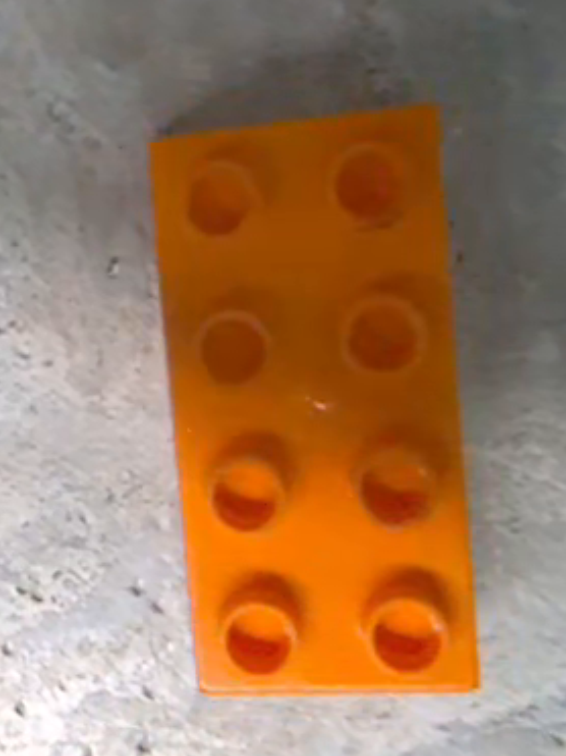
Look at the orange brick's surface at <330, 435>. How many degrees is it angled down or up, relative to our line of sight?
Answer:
12 deg down
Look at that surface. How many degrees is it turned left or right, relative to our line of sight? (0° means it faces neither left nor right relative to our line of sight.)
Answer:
6 deg right
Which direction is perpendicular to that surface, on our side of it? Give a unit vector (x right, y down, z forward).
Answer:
[0.07, 0.17, -0.98]
